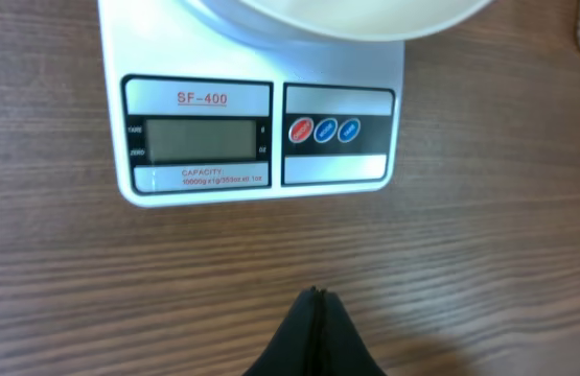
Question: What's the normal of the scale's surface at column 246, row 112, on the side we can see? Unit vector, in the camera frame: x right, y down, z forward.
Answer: (0.29, 0.27, -0.92)

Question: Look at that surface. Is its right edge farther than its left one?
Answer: yes

